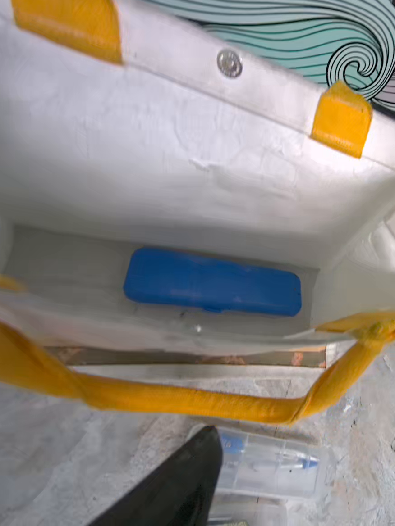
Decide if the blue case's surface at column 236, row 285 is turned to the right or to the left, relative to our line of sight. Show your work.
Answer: Normal (right, down, forward): x=0.13, y=-0.39, z=-0.91
Result: right
